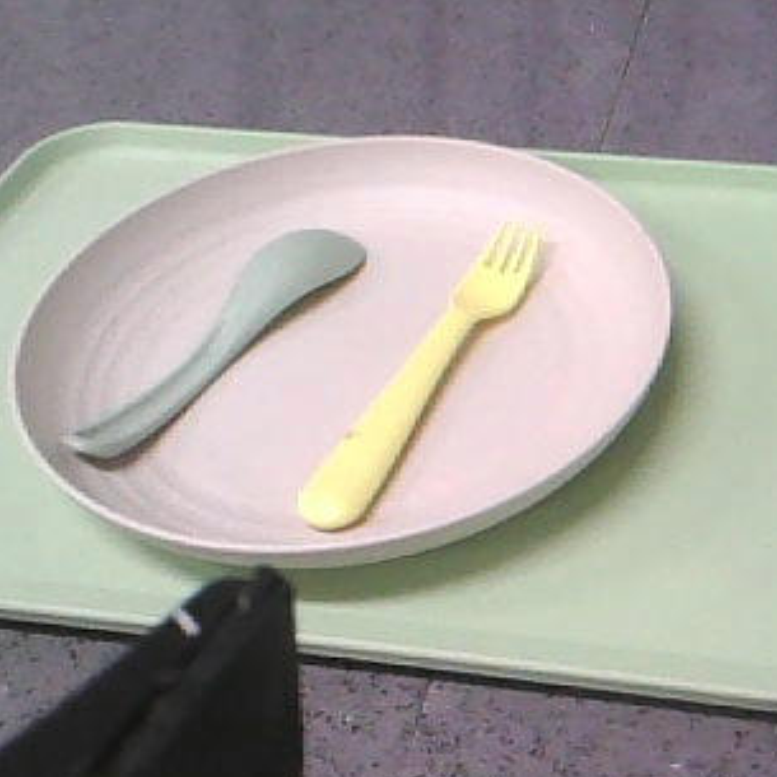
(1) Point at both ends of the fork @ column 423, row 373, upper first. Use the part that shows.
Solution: column 530, row 227 and column 312, row 526
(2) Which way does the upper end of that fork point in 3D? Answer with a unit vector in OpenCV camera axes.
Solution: [0.46, -0.62, 0.63]
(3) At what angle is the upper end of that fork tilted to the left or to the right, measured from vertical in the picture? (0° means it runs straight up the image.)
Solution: 36 degrees to the right
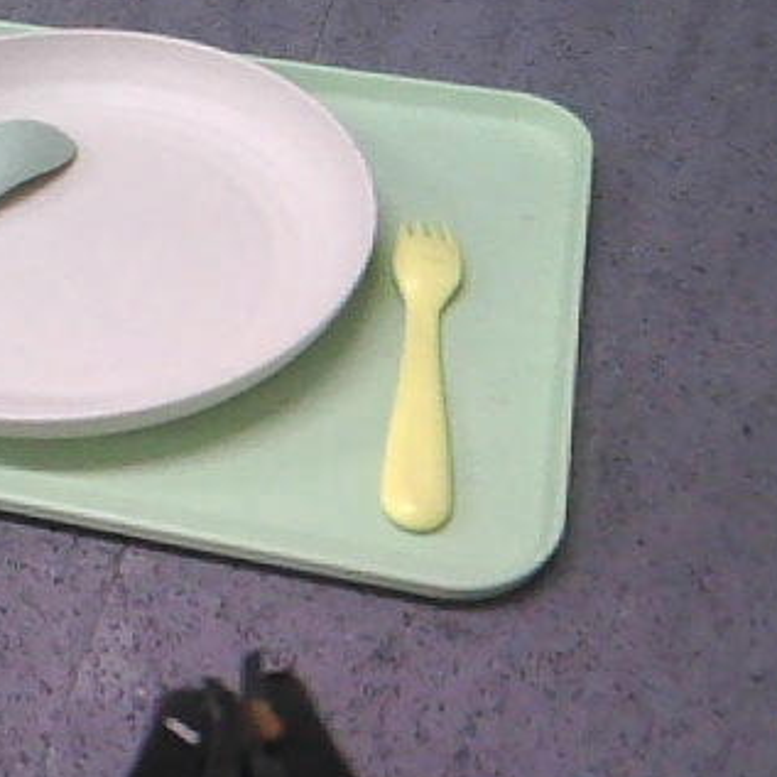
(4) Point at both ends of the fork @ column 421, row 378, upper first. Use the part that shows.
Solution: column 429, row 224 and column 413, row 530
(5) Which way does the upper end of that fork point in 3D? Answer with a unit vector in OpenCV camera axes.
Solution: [0.05, -0.71, 0.71]
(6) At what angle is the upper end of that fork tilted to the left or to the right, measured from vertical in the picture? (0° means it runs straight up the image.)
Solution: 3 degrees to the right
